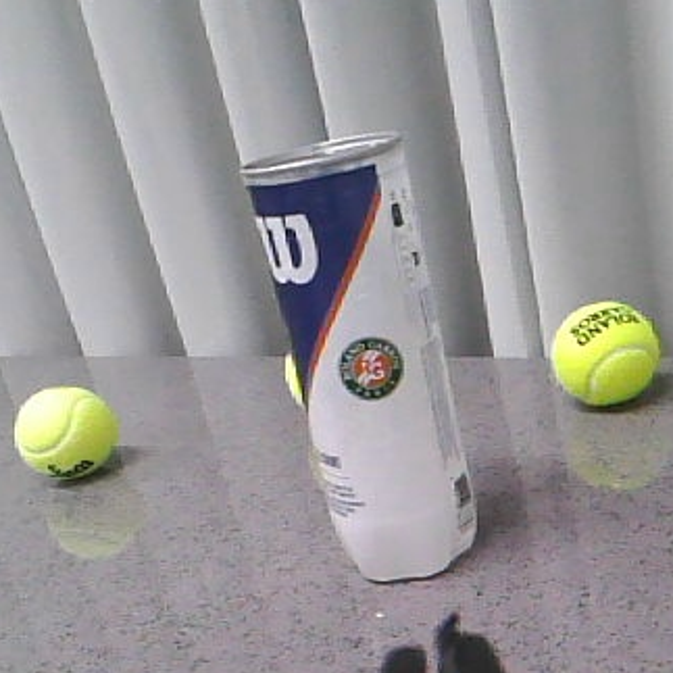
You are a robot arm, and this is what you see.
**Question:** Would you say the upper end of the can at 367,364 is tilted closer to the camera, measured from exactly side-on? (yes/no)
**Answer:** Yes

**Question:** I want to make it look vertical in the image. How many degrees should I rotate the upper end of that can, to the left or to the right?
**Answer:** Turn it 12° to the right

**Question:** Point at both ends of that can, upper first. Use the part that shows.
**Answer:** 319,142 and 414,578

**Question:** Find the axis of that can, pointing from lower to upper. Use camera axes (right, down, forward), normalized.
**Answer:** [-0.21, -0.92, -0.34]

